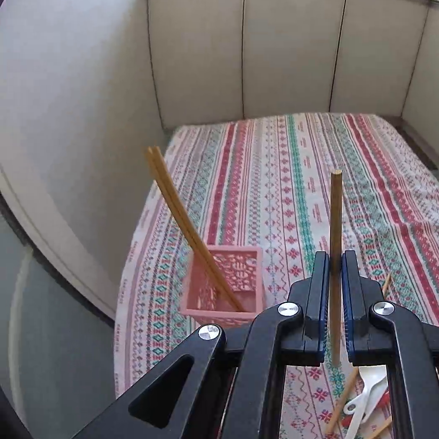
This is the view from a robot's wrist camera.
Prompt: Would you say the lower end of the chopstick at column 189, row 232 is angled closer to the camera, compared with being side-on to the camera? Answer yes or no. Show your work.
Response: Ends: lower column 241, row 312; upper column 149, row 146
Axis, upper to lower (right, down, forward): (0.46, 0.86, 0.22)
Result: no

